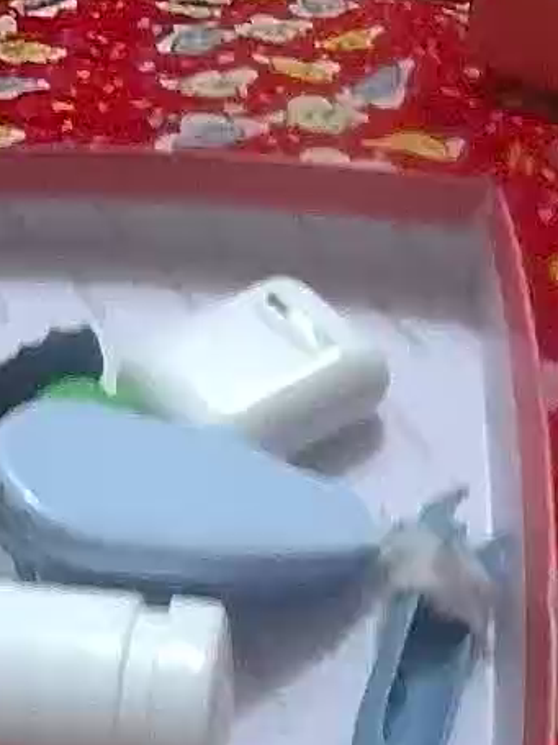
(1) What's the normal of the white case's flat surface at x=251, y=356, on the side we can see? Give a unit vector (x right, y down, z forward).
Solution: [0.01, -0.69, -0.72]
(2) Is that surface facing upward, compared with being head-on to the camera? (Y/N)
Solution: Y
